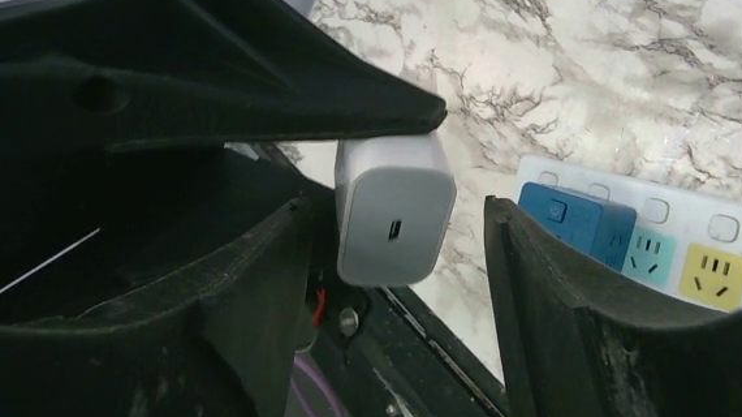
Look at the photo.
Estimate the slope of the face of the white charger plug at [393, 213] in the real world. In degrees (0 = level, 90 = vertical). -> 65 degrees.
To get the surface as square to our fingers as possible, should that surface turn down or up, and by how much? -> Turn it 15 degrees down.
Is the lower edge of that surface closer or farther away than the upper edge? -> Farther away.
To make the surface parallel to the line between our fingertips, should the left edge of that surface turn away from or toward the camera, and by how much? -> Turn it 8 degrees away from the camera.
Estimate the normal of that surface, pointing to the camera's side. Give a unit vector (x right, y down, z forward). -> (0.07, 0.66, -0.75)
